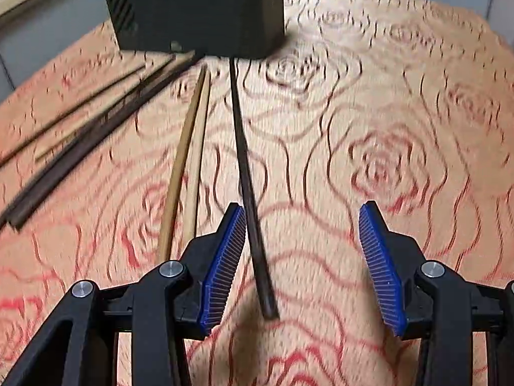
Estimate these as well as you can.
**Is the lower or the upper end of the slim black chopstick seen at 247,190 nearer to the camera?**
lower

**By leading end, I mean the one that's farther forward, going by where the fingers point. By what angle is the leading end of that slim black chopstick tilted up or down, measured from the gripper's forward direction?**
27 degrees up

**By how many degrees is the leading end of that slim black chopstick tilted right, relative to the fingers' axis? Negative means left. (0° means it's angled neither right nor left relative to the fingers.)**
-15

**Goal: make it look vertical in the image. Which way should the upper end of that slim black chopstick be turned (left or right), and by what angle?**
turn it 9 degrees right

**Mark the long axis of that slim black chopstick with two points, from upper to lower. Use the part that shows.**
231,58 and 271,320

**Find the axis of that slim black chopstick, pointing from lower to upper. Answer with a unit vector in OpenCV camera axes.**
(-0.13, -0.77, 0.62)

